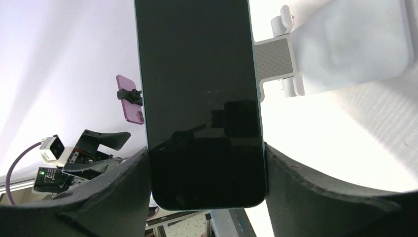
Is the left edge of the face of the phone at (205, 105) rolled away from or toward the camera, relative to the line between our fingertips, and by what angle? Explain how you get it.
Normal (right, down, forward): (-0.04, 0.01, -1.00)
Line between the fingertips: (1.00, 0.00, -0.01)
Result: 2 deg away
